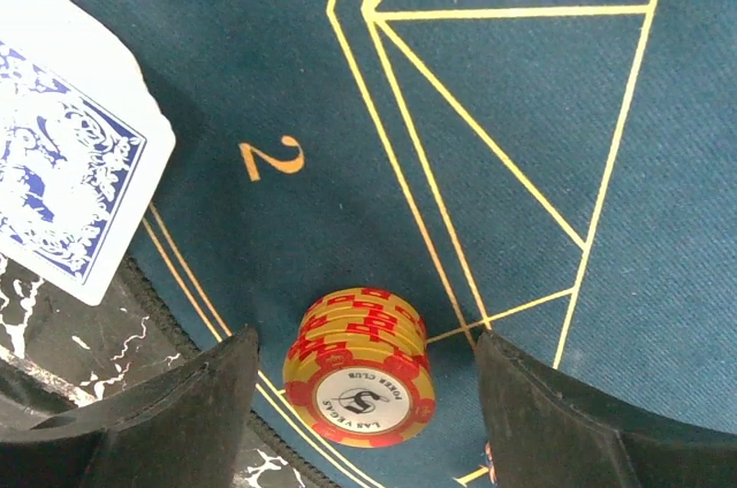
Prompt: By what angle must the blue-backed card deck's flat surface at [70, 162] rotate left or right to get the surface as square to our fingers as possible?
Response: turn it 8° right

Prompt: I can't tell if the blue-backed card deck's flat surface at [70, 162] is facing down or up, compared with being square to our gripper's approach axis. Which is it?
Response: up

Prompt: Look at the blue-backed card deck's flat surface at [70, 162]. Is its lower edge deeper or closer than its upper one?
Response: deeper

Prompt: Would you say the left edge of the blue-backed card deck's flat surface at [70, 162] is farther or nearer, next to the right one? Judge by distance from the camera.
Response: farther

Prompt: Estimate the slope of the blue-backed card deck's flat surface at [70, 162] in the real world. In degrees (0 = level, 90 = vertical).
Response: 4°

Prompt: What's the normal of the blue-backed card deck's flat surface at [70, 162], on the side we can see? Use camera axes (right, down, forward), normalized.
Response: (-0.14, 0.48, -0.86)

